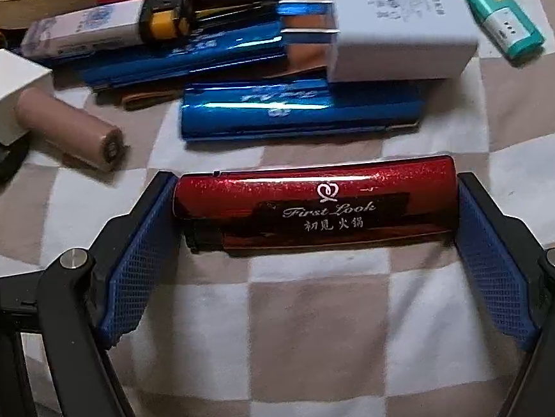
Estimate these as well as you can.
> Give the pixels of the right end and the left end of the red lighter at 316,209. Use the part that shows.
458,190 and 174,216
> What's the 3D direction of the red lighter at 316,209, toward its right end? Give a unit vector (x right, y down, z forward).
[0.99, -0.08, -0.12]
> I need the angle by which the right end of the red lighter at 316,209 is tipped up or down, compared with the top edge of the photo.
up by 5°
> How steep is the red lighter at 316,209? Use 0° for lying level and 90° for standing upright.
0°
